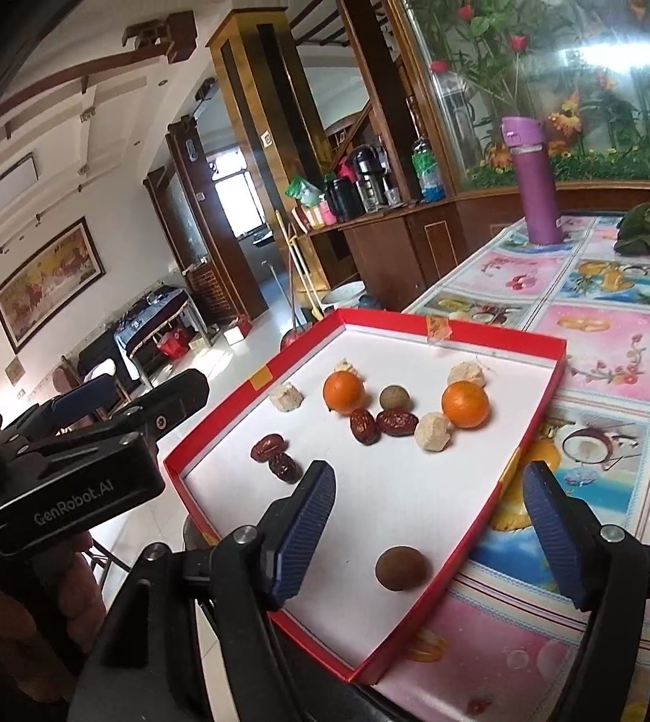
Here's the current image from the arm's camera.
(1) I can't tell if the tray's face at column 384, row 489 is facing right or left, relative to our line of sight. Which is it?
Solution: Left.
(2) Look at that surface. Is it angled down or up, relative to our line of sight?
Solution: Up.
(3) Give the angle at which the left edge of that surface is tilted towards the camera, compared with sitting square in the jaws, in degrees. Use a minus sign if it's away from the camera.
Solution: -13
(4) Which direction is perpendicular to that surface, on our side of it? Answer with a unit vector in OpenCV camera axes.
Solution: [-0.38, -0.80, -0.47]
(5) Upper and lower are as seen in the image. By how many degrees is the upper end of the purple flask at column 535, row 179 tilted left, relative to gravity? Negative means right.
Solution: 1
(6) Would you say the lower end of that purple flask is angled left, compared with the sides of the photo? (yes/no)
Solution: No.
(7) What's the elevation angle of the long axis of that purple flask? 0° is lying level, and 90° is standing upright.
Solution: 89°.
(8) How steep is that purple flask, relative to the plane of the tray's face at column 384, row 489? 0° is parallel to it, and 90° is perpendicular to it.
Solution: 88°.
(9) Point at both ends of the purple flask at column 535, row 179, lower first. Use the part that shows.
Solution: column 545, row 244 and column 522, row 114
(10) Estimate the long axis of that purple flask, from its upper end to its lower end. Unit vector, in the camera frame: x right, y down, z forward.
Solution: [0.40, 0.80, 0.45]
